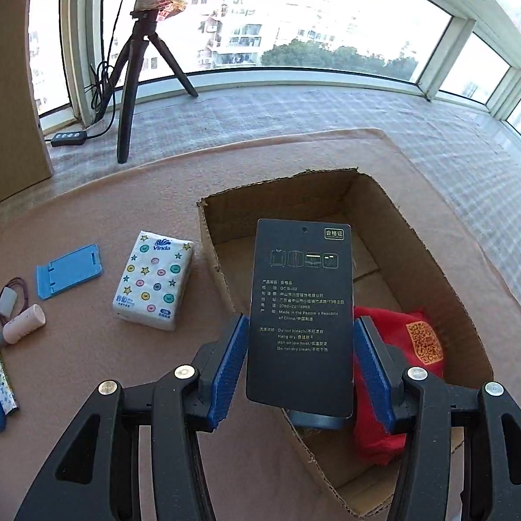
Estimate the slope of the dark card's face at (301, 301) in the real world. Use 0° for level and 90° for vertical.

18 degrees

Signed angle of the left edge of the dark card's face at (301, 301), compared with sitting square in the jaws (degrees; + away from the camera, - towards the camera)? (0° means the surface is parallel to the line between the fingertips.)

0

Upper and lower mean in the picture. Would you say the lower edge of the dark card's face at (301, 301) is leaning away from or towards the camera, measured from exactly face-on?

towards

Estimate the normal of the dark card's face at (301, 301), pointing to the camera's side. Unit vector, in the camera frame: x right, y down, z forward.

(-0.12, -0.33, -0.94)

